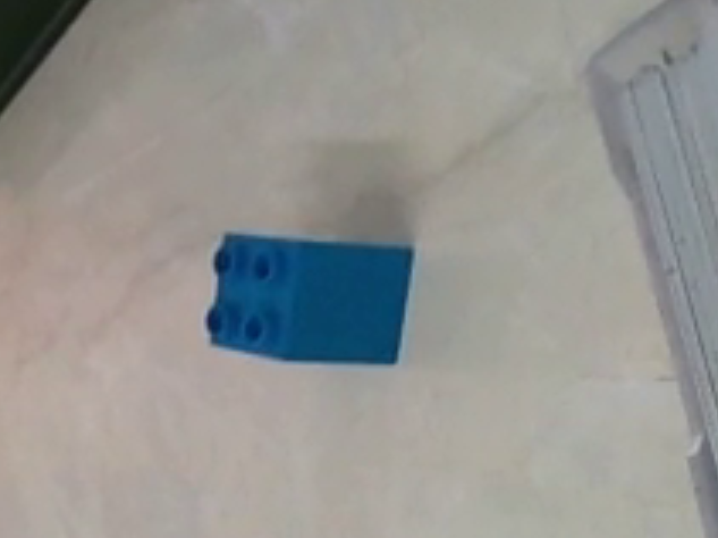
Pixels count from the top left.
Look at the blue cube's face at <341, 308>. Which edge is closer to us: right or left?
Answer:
left
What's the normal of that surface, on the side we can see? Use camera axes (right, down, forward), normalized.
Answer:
[0.68, 0.07, -0.73]
